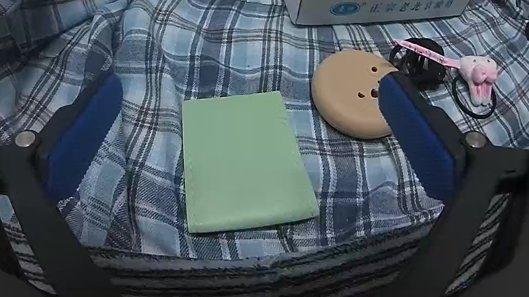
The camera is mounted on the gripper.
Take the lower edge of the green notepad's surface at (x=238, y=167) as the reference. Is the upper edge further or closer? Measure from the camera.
Further.
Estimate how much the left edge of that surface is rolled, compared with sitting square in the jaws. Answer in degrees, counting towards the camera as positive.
1
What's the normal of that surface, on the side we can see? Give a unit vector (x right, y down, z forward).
[0.05, -0.51, -0.86]
